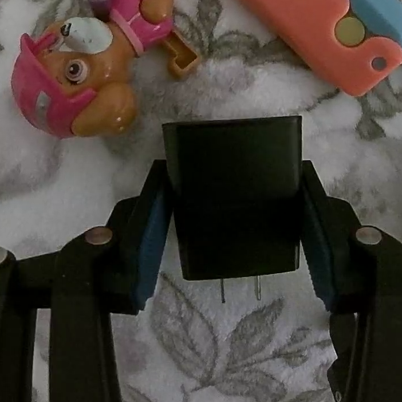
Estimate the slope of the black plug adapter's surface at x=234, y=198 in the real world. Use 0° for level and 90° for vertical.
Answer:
8°
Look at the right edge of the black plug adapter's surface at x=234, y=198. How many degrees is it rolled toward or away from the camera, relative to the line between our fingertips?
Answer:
away by 1°
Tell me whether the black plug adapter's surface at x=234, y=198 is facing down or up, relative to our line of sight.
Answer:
down
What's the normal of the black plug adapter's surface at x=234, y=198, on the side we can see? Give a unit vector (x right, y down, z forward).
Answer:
[-0.04, 0.31, -0.95]
